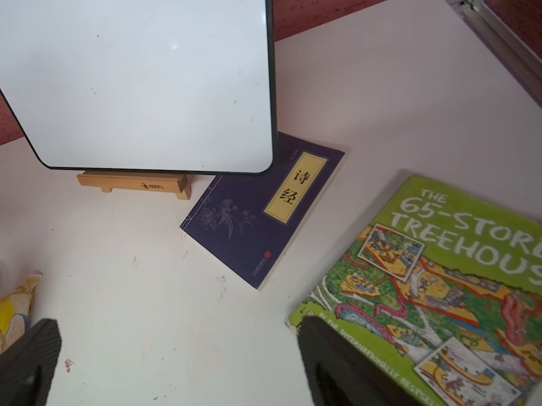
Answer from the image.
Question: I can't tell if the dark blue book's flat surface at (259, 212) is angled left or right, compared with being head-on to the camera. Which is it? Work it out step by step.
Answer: Normal (right, down, forward): x=-0.15, y=-0.43, z=-0.89
Result: left

